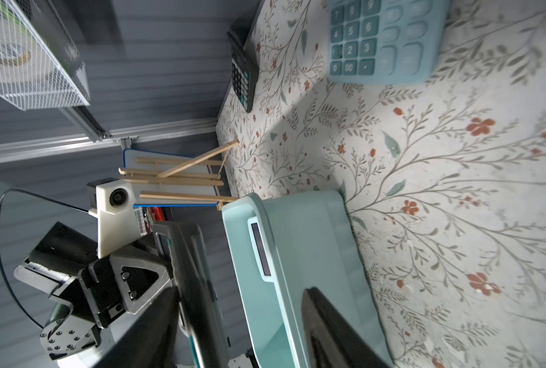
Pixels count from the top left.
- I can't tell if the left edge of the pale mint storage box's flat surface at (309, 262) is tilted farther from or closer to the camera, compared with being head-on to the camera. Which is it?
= Closer to the camera
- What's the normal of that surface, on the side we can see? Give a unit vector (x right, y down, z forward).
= x=0.53, y=-0.18, z=-0.83
